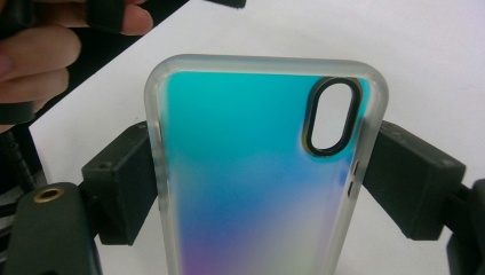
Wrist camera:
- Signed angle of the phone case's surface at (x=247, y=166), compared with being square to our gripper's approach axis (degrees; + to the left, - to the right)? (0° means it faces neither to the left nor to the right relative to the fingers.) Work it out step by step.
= Normal (right, down, forward): x=0.00, y=0.42, z=-0.91
Fingers: x=-0.01, y=-0.31, z=0.95
Result: 0
